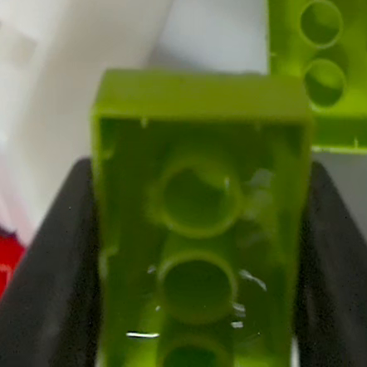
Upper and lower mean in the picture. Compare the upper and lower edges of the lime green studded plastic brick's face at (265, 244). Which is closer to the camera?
The upper edge.
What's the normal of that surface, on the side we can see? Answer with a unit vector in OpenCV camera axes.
x=-0.06, y=0.54, z=-0.84
